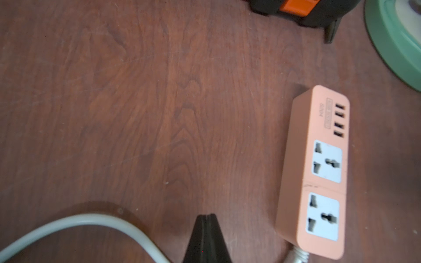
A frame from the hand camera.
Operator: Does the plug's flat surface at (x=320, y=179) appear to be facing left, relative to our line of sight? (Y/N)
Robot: N
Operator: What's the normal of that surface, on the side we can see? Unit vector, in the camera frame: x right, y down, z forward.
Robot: (0.18, -0.20, -0.96)
